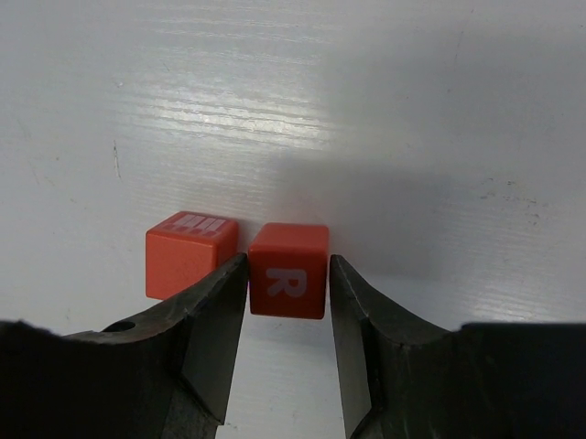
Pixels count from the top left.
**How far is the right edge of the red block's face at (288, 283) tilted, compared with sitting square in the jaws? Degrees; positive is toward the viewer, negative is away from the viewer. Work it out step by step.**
Normal (right, down, forward): (-0.08, 0.28, -0.96)
Line between the fingertips: (1.00, 0.00, -0.03)
Result: 3

